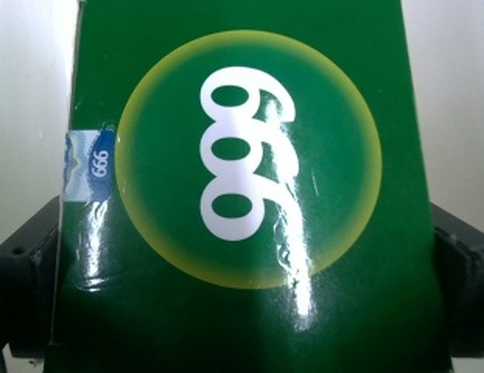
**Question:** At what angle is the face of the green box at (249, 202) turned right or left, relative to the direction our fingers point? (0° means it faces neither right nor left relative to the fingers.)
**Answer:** Right by 1 degree.

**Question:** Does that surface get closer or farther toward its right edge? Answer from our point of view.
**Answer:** Farther.

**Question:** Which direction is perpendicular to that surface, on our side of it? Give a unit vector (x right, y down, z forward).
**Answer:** x=0.12, y=-0.15, z=-0.98

